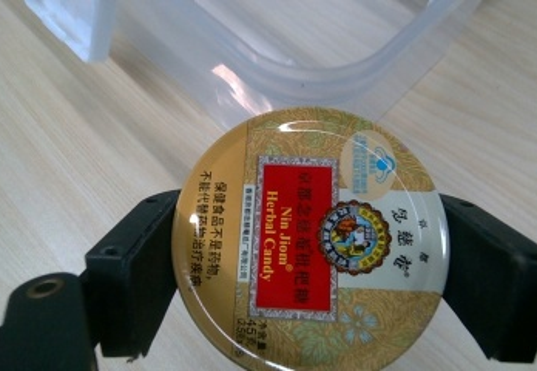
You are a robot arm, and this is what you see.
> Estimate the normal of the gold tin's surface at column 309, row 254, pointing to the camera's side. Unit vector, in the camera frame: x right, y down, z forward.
x=-0.04, y=-0.23, z=-0.97
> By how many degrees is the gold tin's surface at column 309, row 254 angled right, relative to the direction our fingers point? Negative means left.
-3
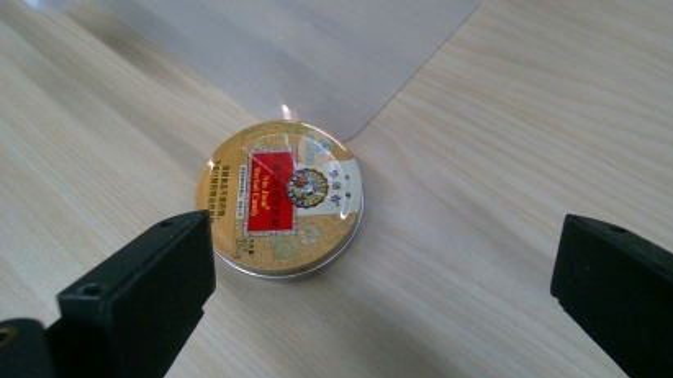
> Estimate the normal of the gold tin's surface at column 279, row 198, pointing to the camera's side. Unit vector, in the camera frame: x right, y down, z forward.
x=-0.02, y=-0.43, z=-0.90
